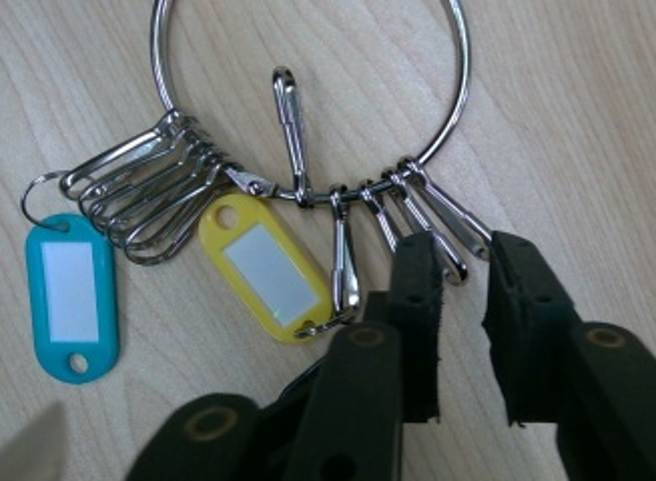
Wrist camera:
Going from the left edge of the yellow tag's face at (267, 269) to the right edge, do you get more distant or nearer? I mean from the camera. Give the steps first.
Normal (right, down, forward): (-0.11, 0.02, -0.99)
Result: Nearer.
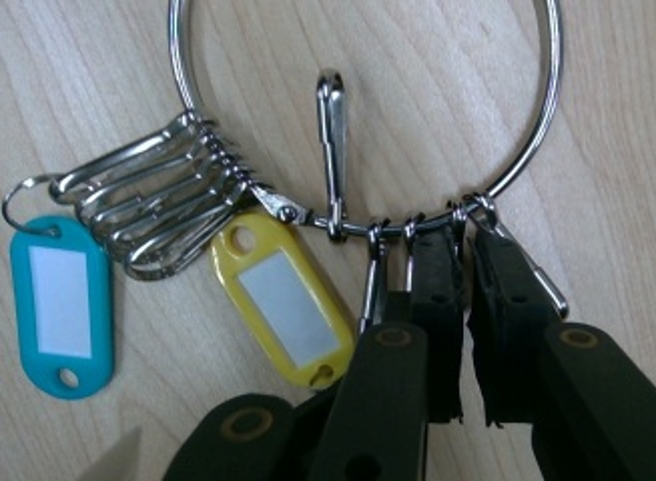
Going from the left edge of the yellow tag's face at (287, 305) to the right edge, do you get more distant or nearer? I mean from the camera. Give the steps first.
Normal (right, down, forward): (-0.14, 0.17, -0.98)
Result: Nearer.
